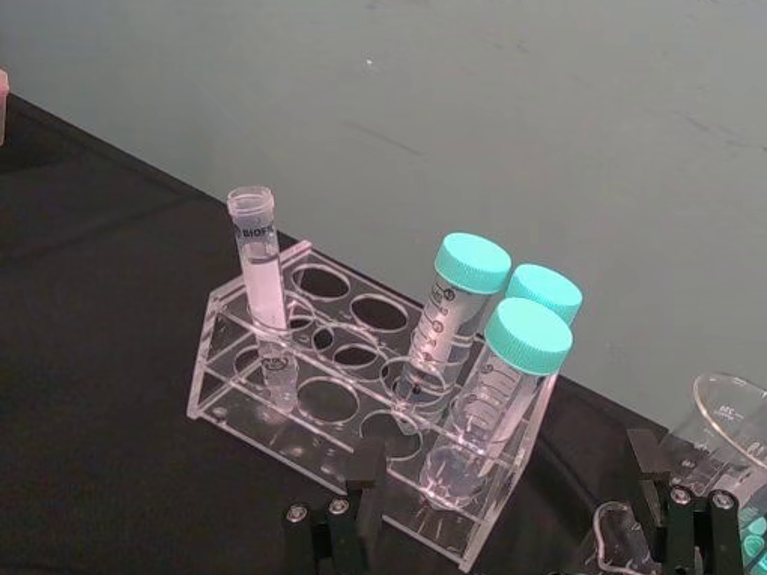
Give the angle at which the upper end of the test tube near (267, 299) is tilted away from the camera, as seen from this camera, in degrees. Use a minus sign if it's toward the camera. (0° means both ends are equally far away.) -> -32
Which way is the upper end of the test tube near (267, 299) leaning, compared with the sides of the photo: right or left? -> Left
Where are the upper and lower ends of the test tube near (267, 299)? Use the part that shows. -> (248, 186) and (286, 412)
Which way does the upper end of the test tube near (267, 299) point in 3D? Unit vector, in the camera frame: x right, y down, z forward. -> (-0.06, -0.86, -0.52)
